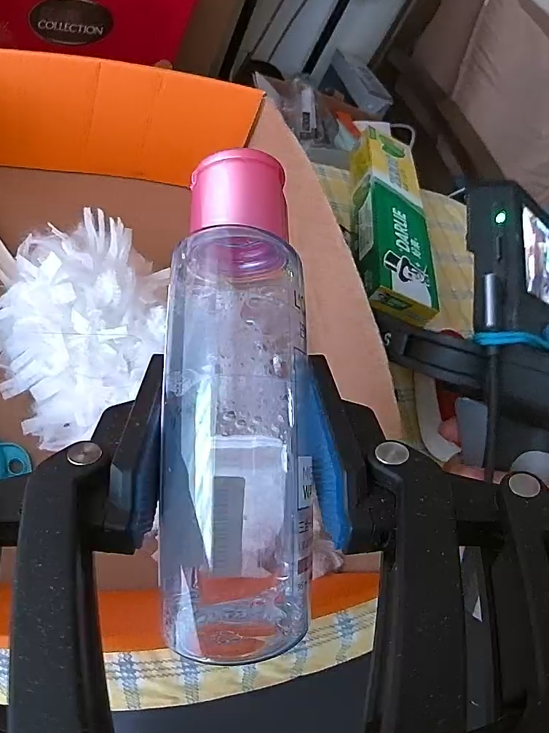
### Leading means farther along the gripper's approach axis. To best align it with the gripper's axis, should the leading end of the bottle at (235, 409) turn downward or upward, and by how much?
turn it down by 45°

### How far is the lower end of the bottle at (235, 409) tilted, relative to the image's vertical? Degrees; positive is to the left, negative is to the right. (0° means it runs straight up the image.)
0

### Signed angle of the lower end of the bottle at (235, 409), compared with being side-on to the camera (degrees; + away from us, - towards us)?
-14

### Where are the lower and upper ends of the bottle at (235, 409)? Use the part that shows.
(235, 664) and (235, 149)

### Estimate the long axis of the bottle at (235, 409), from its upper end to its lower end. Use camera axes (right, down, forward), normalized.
x=0.03, y=0.97, z=-0.26

